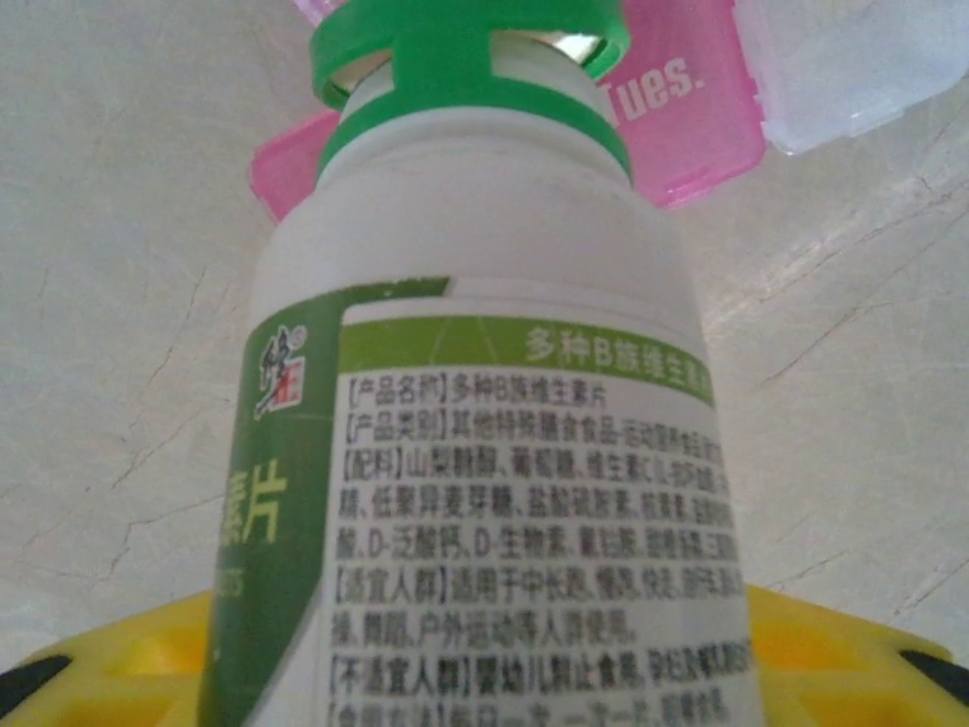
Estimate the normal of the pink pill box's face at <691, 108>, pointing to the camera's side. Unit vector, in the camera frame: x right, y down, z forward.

[-0.06, 0.48, -0.88]

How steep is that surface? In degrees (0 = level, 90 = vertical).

3 degrees

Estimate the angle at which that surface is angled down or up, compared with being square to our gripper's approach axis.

3 degrees down

